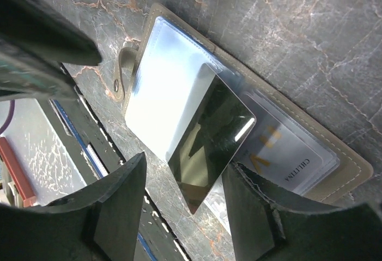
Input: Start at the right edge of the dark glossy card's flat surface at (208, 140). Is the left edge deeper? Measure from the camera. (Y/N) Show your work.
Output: Normal (right, down, forward): [-0.83, 0.02, -0.56]
Result: Y
